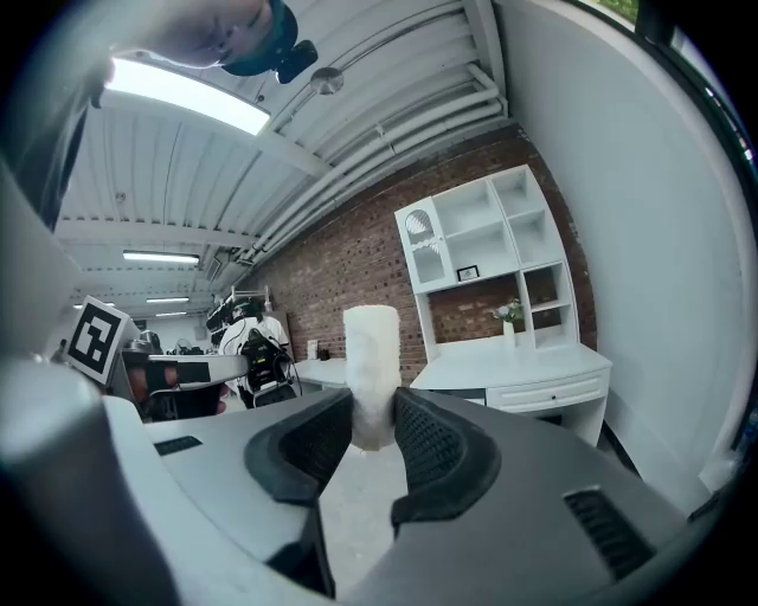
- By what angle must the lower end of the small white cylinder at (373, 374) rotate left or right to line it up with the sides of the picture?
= 0 degrees
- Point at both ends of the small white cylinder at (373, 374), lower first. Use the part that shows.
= (373, 450) and (374, 304)
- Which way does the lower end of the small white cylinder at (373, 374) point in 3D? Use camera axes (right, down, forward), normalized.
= (0.00, 0.99, -0.10)
